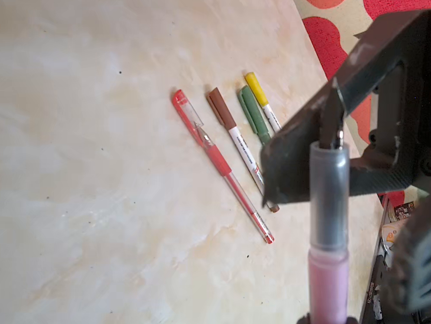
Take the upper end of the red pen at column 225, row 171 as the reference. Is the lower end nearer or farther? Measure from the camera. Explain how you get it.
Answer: Ends: lower column 272, row 242; upper column 173, row 93
Axis, upper to lower (right, down, forward): (0.55, 0.82, 0.16)
Result: Farther.
